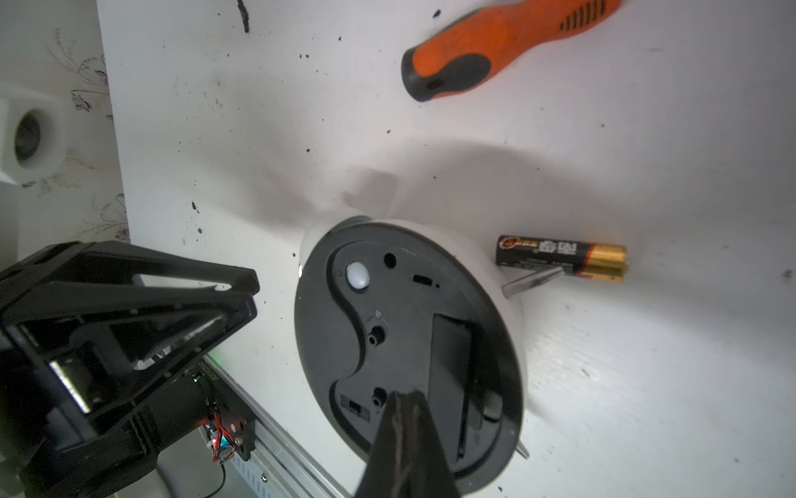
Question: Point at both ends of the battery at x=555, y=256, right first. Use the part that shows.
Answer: x=627, y=266 and x=496, y=248

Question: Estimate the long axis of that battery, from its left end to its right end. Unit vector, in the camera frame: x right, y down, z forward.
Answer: x=0.82, y=0.13, z=-0.56

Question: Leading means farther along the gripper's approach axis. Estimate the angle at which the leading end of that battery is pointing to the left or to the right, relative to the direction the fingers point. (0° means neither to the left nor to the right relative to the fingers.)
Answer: left by 57 deg

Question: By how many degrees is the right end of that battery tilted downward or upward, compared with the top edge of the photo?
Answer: down by 8 deg

